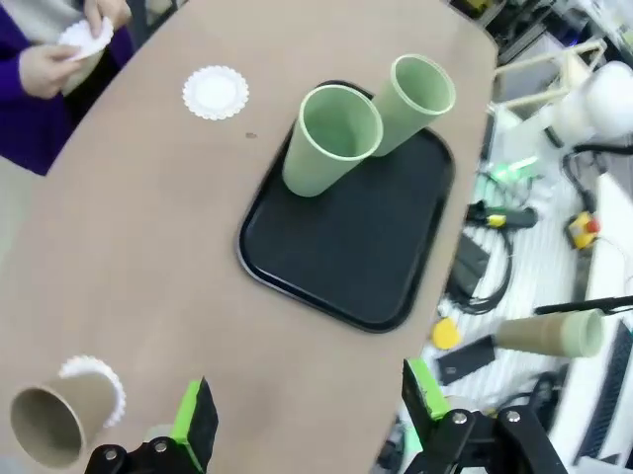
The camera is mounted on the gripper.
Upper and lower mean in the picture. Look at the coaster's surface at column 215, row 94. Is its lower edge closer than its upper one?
yes
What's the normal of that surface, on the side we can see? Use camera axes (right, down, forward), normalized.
x=0.29, y=-0.17, z=-0.94
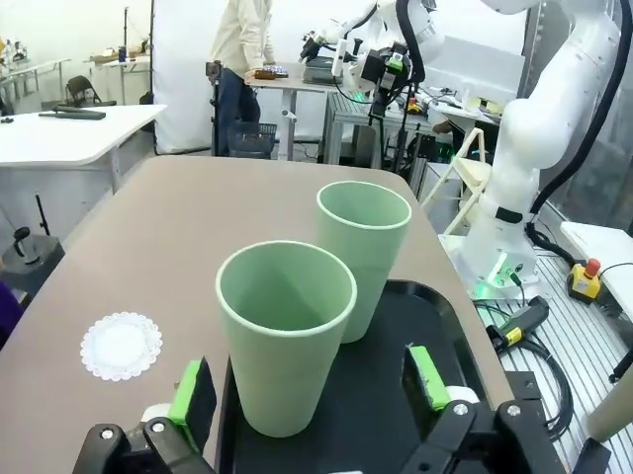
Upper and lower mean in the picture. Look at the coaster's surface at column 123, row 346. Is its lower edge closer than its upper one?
yes
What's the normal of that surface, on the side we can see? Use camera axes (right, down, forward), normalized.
x=0.11, y=-0.83, z=-0.55
